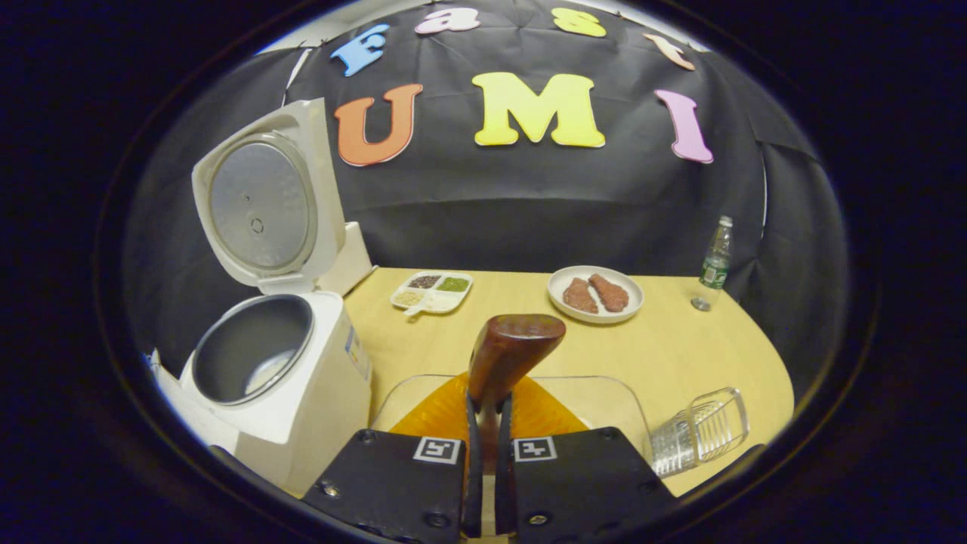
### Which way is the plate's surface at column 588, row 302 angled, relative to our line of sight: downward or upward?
upward

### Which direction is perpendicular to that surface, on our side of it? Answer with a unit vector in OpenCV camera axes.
[-0.11, -0.87, -0.49]

